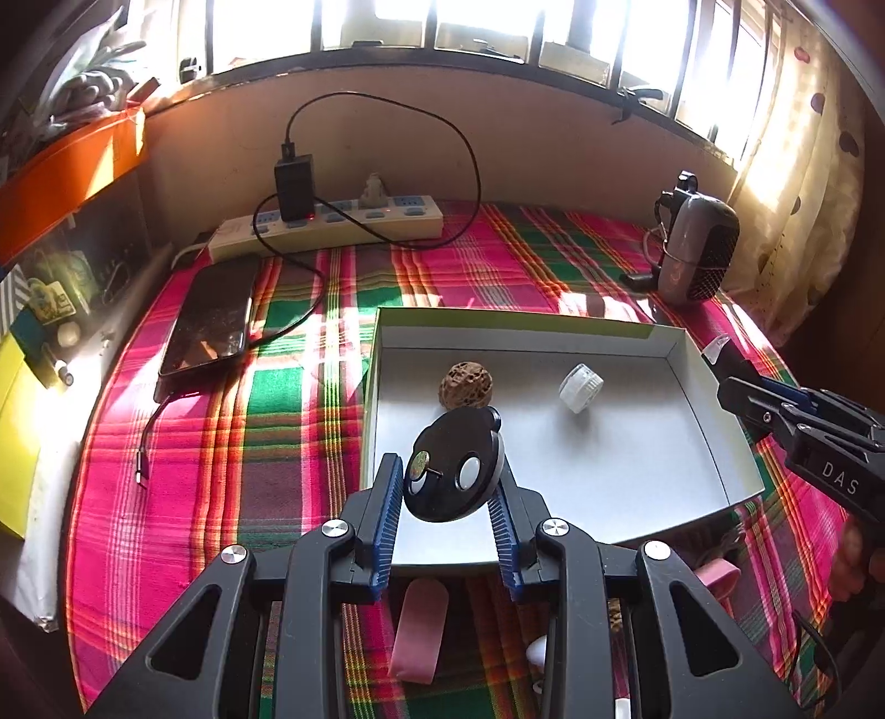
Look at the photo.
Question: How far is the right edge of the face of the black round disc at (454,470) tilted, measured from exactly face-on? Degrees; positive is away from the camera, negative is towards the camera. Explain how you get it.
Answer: Normal (right, down, forward): x=-0.56, y=-0.57, z=-0.61
Result: -34

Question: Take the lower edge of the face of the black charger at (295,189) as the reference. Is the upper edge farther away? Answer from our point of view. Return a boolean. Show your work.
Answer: Normal (right, down, forward): x=0.40, y=0.68, z=-0.62
Result: false

